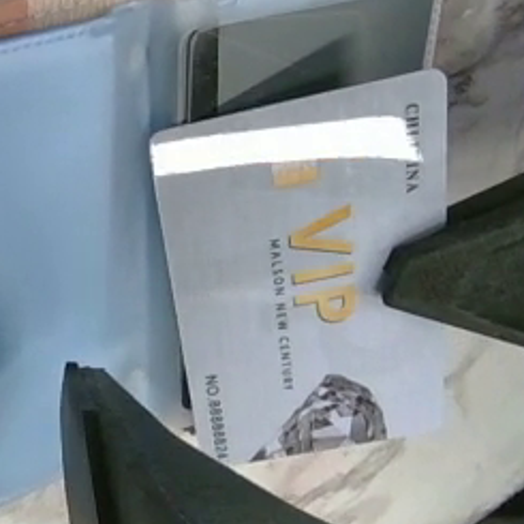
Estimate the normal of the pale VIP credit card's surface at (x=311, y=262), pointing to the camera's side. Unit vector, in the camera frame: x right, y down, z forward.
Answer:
x=0.30, y=0.44, z=-0.85
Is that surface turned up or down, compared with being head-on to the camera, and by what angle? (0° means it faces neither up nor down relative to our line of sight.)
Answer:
28° down
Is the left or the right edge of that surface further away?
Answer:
right
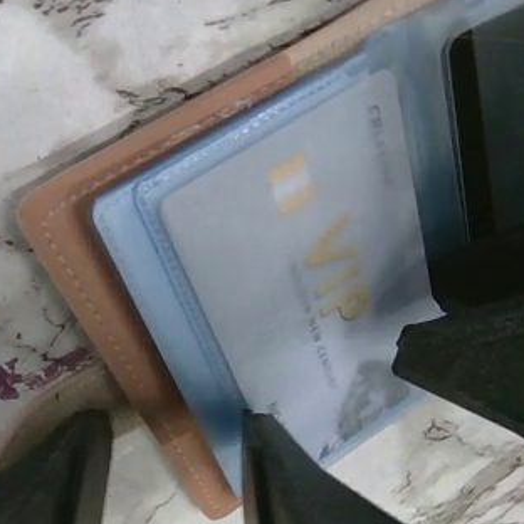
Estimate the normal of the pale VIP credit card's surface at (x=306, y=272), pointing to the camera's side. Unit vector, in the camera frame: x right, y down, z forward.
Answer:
x=0.48, y=0.35, z=-0.81
